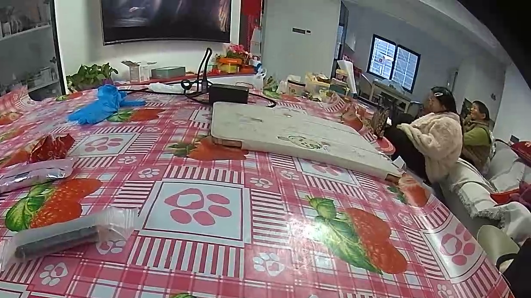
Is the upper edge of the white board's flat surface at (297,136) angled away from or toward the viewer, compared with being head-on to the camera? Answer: Away from the viewer
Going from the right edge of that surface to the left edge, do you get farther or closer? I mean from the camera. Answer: Closer
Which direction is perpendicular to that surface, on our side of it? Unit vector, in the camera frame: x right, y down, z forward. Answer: x=0.17, y=-0.91, z=-0.37
